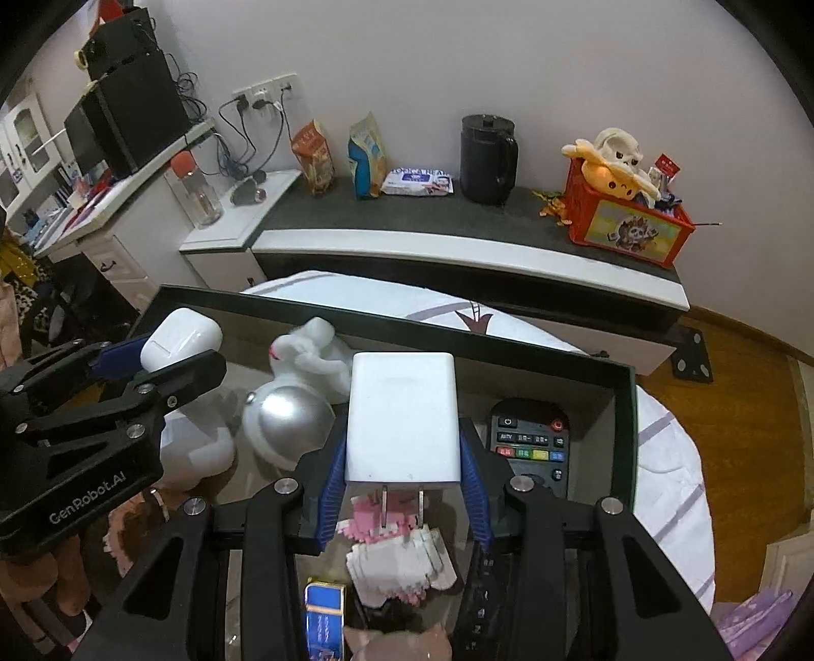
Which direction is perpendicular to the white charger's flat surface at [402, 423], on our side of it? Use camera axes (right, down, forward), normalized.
(-0.05, -0.58, -0.81)

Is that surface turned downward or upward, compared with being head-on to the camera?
upward

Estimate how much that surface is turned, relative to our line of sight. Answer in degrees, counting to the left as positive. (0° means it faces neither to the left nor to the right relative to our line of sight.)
4

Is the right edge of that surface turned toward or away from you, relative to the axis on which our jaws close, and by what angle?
4 degrees toward me

